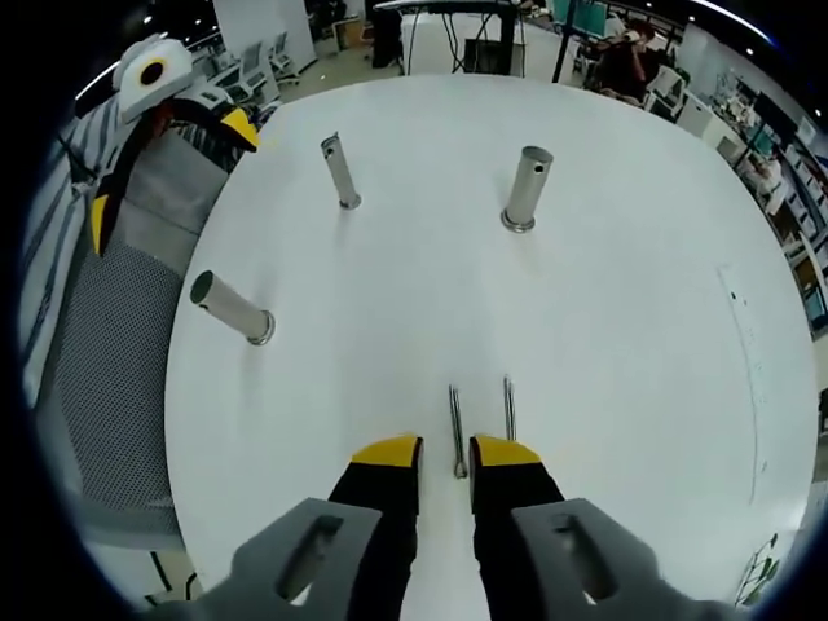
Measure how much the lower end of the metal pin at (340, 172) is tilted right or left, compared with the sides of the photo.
19° right
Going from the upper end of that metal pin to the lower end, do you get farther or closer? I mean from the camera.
farther
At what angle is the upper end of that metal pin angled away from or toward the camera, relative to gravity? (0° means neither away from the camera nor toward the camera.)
3° toward
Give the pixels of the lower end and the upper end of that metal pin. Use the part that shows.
(353, 209) and (327, 136)
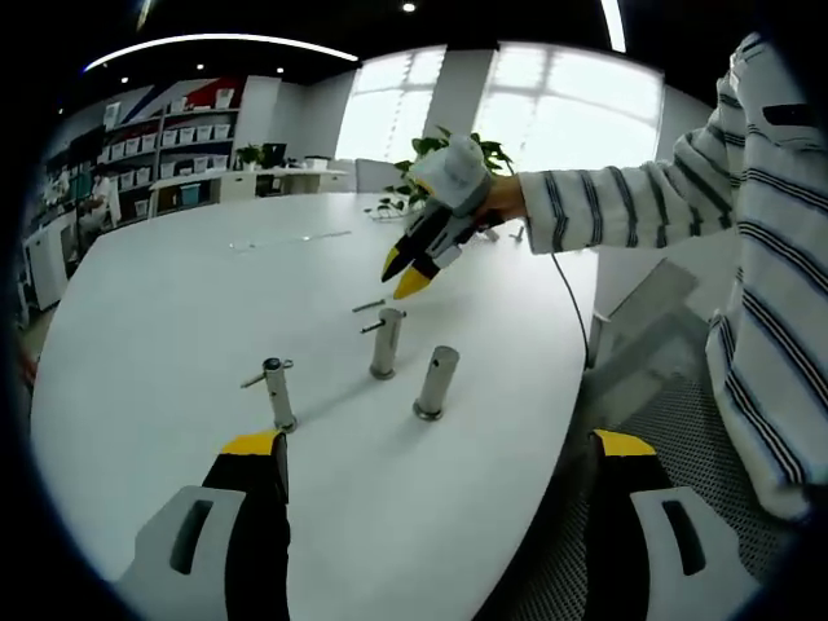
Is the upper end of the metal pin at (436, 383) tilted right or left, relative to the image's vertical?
right
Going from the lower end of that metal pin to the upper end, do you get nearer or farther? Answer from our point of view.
nearer
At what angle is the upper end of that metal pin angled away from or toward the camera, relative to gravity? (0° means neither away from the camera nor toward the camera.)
1° toward
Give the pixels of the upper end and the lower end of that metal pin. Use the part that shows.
(448, 347) and (424, 419)
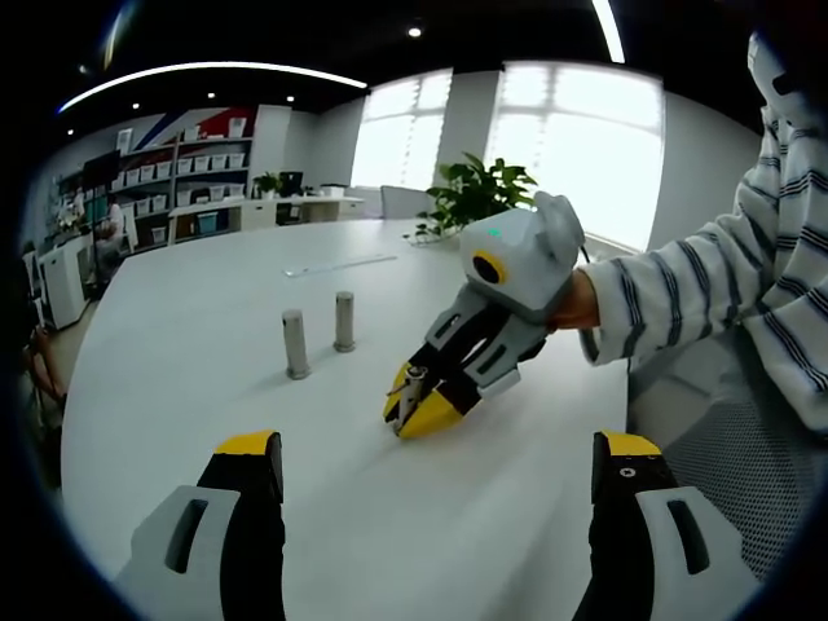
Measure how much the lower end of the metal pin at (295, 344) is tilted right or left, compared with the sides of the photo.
6° right
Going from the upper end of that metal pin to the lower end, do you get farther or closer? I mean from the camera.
farther
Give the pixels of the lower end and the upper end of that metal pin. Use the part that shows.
(299, 379) and (292, 309)
